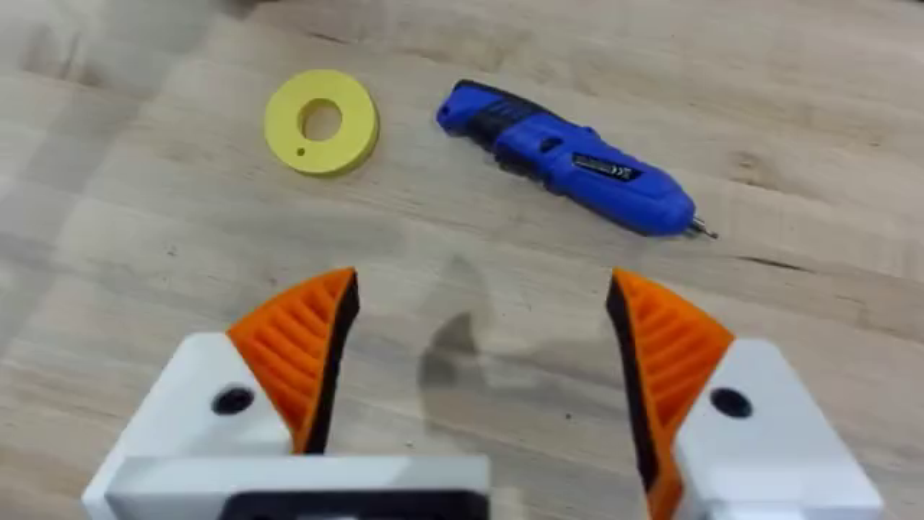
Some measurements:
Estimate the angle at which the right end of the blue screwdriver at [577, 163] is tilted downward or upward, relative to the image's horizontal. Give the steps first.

Ends: right [715, 239]; left [447, 91]
Result: downward by 29 deg

